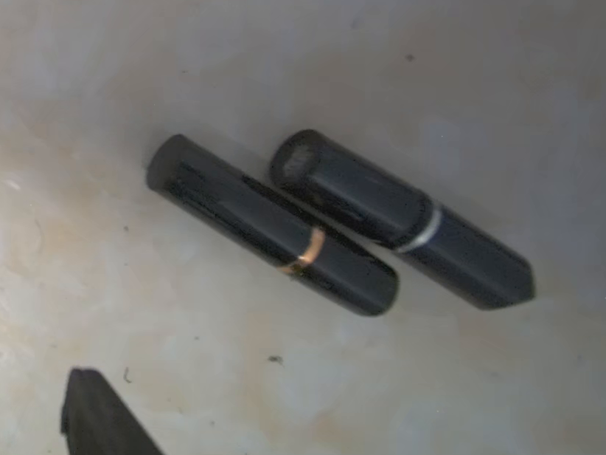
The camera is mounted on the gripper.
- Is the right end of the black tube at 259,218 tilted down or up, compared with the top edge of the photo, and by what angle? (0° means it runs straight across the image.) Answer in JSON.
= {"direction": "down", "degrees": 32}
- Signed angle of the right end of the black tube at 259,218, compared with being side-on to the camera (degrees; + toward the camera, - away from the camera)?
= -31
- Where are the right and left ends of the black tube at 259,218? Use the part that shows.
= 394,300 and 155,154
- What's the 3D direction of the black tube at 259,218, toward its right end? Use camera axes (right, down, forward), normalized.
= x=0.71, y=0.45, z=0.54
